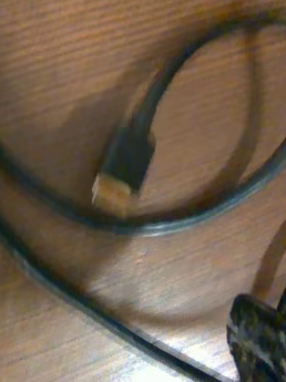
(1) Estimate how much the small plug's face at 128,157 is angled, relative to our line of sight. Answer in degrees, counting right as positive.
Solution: 15
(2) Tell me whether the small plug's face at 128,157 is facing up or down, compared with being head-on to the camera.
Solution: up
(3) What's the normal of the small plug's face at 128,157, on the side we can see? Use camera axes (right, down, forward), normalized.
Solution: x=0.27, y=-0.28, z=-0.92
